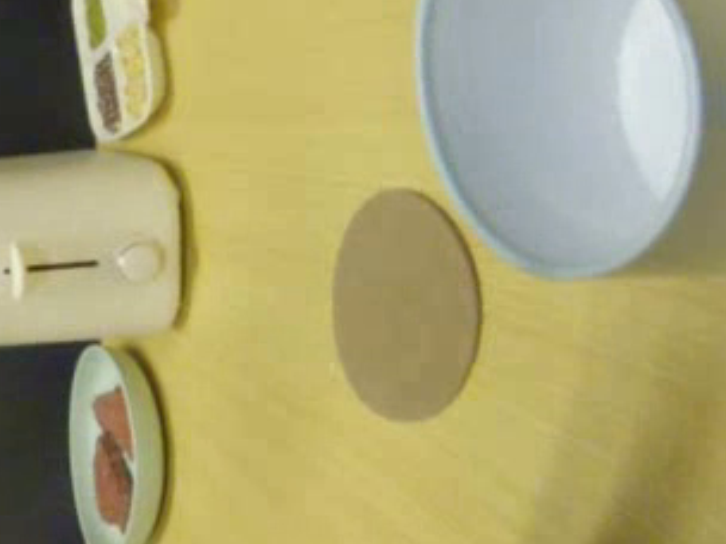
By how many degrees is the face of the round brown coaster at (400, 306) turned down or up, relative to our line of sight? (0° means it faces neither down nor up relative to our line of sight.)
3° down

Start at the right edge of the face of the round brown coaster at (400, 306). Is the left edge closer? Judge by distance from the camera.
no

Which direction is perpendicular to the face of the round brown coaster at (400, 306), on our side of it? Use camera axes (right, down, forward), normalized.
(-0.83, 0.02, -0.55)

